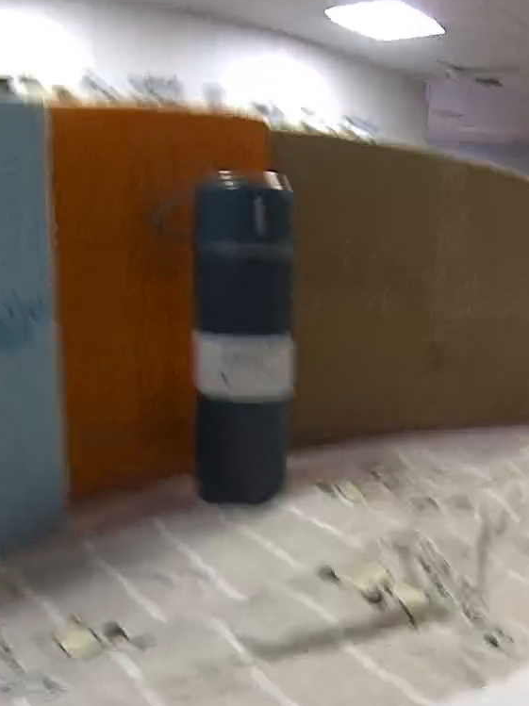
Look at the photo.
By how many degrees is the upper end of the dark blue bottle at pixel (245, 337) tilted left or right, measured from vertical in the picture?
0°
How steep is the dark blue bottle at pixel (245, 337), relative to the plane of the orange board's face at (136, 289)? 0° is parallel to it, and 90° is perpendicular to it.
1°
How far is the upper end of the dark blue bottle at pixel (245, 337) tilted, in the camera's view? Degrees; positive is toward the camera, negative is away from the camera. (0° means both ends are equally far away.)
9
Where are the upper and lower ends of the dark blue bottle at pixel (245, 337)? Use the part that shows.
(244, 172) and (244, 504)
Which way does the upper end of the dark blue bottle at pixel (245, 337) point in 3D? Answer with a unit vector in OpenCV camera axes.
(0.02, -0.99, -0.16)
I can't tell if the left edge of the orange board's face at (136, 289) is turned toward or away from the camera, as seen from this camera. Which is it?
Toward
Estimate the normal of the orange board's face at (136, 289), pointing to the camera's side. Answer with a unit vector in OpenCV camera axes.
(0.61, 0.12, -0.78)
